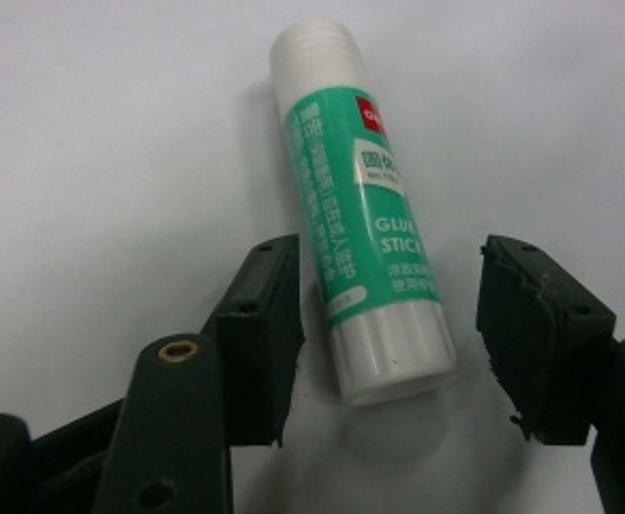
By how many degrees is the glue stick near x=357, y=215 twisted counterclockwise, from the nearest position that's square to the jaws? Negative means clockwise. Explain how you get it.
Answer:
Ends: upper x=305, y=22; lower x=405, y=396
Axis, lower to upper (right, down, forward): [-0.19, -0.89, 0.41]
Fingers: [0.07, -0.30, 0.95]
Result: 17
